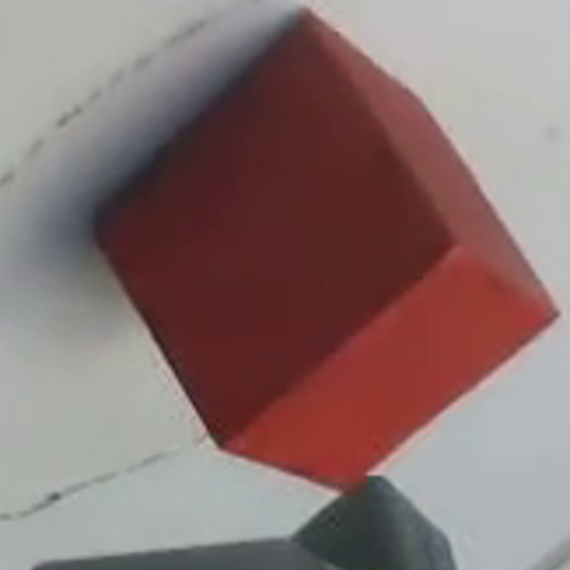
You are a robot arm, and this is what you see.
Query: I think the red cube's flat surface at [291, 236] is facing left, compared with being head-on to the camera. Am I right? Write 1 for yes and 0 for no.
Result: 1
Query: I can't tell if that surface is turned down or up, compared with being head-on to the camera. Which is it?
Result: Up
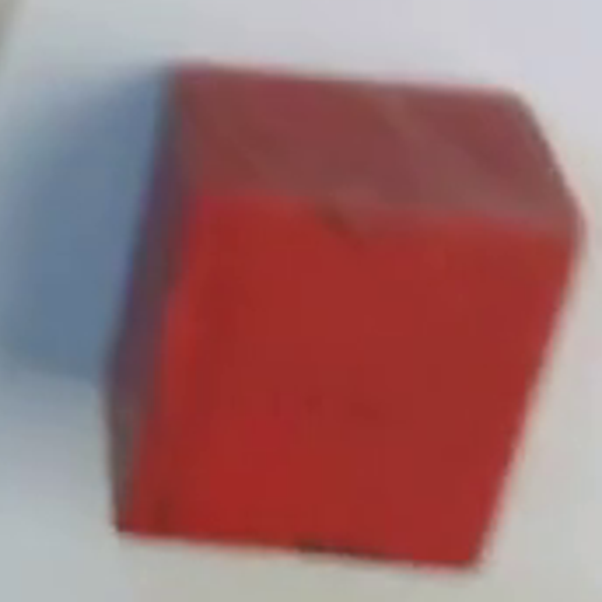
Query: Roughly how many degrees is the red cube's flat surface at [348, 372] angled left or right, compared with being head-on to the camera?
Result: Right by 5°
